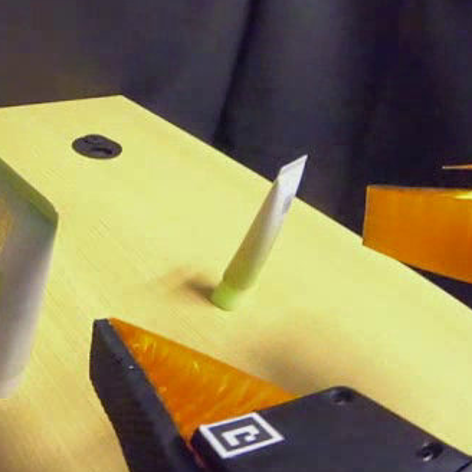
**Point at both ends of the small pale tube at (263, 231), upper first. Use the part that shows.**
(298, 153) and (221, 306)

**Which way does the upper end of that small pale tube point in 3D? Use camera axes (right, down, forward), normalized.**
x=0.33, y=-0.78, z=-0.54

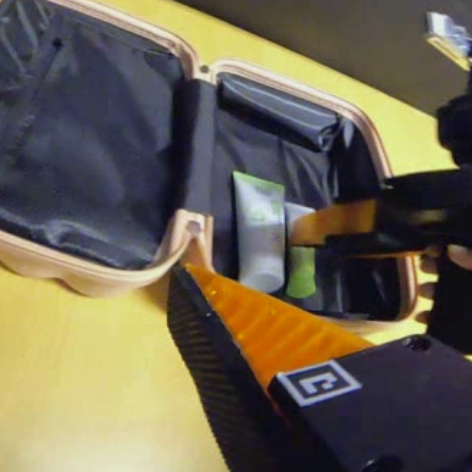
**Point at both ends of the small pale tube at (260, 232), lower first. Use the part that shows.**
(262, 294) and (254, 170)

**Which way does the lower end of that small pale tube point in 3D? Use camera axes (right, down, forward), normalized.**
x=0.03, y=0.80, z=-0.60

